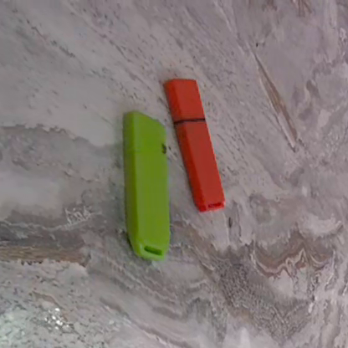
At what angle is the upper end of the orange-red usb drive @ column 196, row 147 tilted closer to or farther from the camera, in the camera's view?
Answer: 5 deg farther from the camera
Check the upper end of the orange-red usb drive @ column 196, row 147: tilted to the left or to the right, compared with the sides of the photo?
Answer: To the left
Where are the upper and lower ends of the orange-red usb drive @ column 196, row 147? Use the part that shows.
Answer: column 178, row 78 and column 212, row 210
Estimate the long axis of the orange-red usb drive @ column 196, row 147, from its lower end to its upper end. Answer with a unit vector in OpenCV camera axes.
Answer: [-0.24, -0.97, 0.06]
